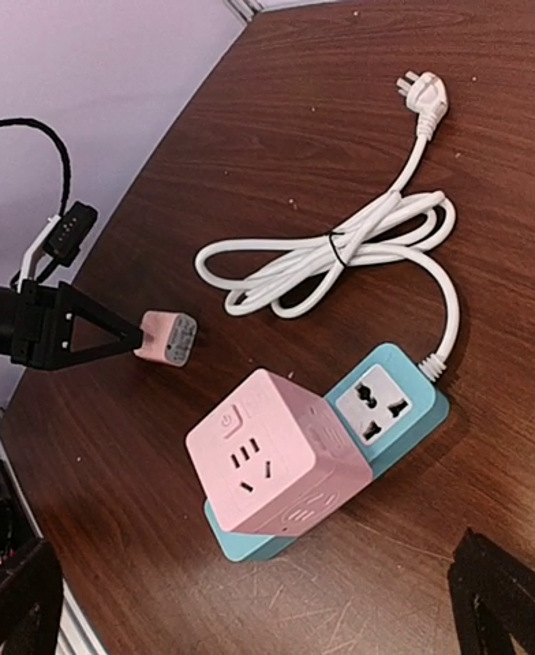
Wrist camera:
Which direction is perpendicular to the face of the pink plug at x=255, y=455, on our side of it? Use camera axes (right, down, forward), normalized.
x=-0.57, y=-0.37, z=-0.73
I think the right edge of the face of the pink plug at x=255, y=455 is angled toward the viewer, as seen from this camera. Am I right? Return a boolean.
true
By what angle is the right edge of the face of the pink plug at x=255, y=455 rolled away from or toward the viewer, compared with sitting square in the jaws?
toward the viewer by 36 deg
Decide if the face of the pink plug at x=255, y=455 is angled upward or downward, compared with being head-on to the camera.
upward
